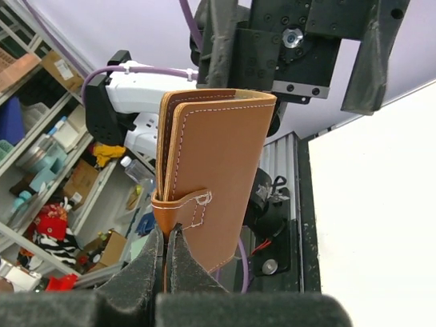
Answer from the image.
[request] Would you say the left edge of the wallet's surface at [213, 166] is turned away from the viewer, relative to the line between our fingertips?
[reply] no
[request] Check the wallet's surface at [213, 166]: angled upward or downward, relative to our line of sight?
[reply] downward
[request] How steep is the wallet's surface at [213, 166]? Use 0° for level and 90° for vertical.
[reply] 70 deg
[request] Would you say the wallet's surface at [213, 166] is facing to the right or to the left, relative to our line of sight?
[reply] to the right
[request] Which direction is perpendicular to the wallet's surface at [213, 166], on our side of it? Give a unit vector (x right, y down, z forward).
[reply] [0.72, 0.31, -0.62]
